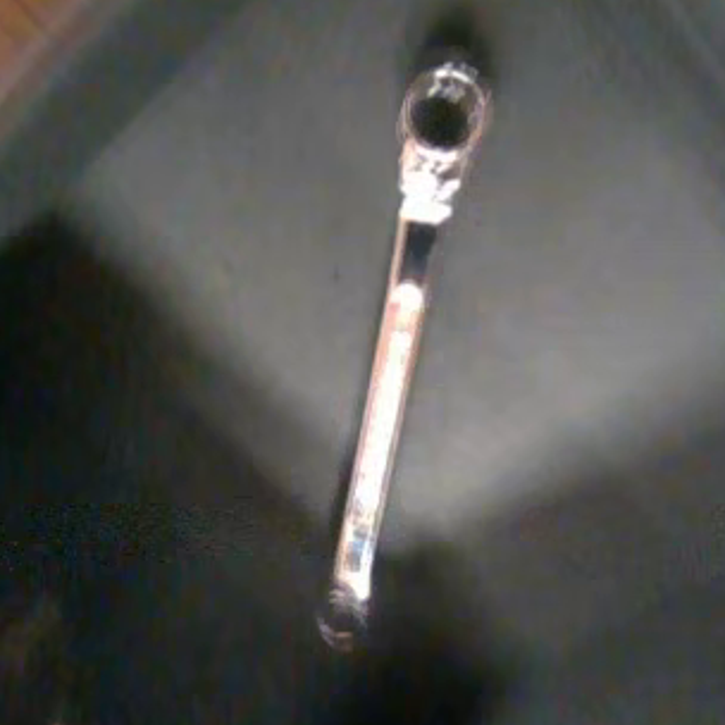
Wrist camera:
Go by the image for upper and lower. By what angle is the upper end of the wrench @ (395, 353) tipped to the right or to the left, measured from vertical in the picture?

11 degrees right.

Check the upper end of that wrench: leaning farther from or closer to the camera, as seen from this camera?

Closer.

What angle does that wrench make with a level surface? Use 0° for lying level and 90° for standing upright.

3 degrees.

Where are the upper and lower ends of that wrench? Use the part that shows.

(453, 55) and (337, 649)

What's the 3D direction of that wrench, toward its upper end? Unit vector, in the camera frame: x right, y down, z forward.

x=0.15, y=-0.86, z=-0.50

